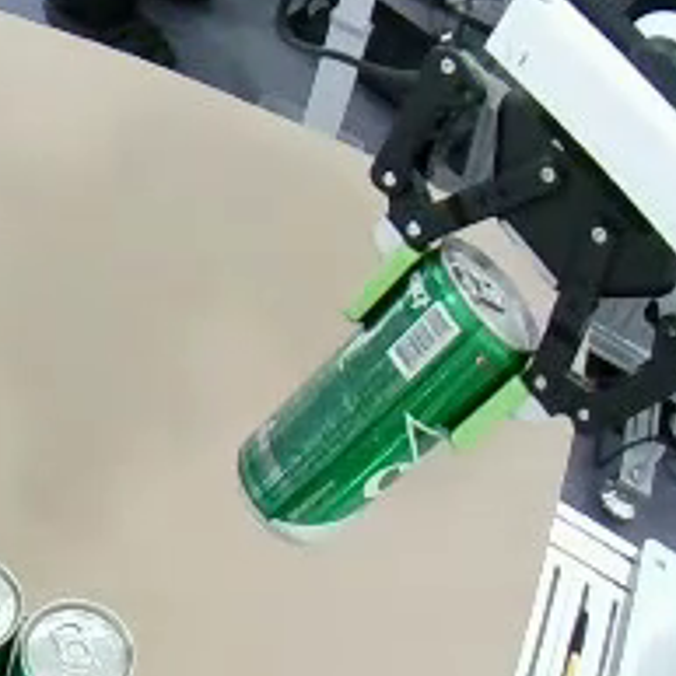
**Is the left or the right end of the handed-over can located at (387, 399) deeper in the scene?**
left

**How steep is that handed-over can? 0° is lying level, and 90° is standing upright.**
68°

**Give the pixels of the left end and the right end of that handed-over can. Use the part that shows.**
(263, 518) and (506, 276)

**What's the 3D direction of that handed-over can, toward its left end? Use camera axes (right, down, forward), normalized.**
[-0.61, 0.63, 0.47]

